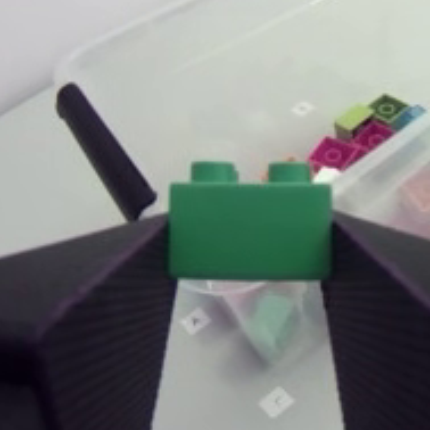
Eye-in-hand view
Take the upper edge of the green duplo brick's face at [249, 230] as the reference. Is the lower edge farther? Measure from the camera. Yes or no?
yes
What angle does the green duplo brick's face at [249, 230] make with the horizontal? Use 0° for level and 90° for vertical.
46°
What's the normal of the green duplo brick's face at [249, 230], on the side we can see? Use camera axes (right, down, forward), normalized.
x=-0.08, y=0.12, z=-0.99
